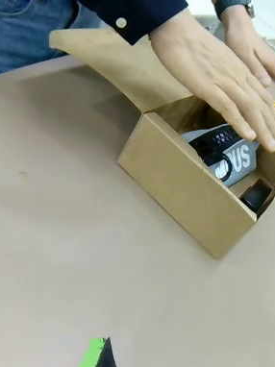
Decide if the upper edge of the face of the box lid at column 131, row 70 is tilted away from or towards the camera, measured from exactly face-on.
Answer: Away.
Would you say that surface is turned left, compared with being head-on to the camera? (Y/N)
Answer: N
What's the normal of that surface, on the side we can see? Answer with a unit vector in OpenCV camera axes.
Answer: (0.37, -0.68, -0.63)
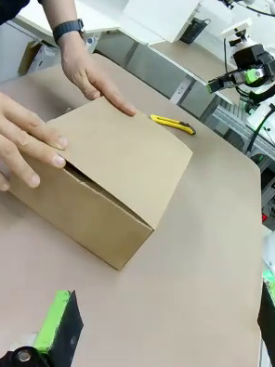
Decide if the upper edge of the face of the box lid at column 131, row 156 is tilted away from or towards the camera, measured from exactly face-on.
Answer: Away.
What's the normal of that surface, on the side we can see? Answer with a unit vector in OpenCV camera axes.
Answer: (0.47, -0.70, -0.54)
